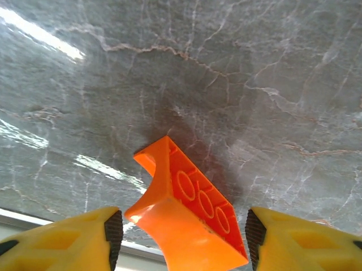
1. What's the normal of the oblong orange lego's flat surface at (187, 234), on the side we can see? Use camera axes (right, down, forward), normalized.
(0.08, 0.58, -0.81)
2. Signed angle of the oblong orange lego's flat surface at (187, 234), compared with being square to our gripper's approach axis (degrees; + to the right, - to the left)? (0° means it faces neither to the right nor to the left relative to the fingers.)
5
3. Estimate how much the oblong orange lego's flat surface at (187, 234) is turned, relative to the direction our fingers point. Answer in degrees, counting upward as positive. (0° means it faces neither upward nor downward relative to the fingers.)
-9
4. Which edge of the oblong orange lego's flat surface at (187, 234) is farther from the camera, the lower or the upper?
Lower.
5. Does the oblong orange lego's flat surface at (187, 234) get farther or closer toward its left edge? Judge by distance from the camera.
Closer.
